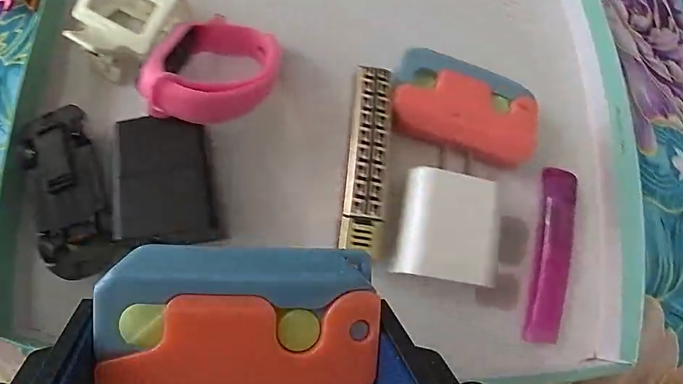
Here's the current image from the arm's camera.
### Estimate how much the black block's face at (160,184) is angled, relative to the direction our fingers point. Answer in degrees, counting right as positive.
-8

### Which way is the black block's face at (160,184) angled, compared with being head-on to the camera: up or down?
up

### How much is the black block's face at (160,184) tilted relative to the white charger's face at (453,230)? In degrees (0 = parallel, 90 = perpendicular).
4°

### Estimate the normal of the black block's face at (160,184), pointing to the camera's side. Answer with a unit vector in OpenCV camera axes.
x=0.12, y=-0.26, z=-0.96

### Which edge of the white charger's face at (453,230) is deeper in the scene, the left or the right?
right

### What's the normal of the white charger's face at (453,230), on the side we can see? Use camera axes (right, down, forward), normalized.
x=0.13, y=-0.20, z=-0.97

